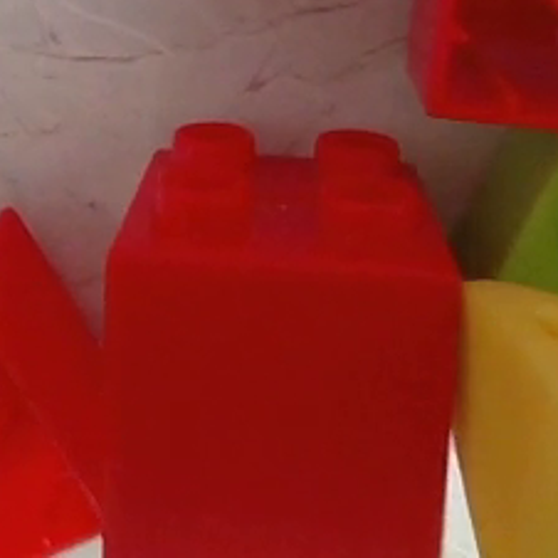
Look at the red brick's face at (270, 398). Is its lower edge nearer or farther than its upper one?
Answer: Farther.
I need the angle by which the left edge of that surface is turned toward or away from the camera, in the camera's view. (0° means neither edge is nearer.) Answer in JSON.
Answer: {"direction": "none", "degrees": 0}
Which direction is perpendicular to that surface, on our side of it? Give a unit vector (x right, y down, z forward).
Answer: (0.01, 0.43, -0.90)
